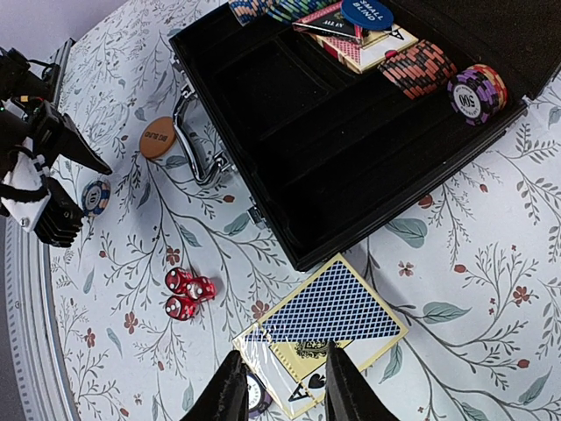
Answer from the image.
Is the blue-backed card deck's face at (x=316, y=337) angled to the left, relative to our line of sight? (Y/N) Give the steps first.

Normal (right, down, forward): x=-0.28, y=-0.31, z=-0.91
Result: Y

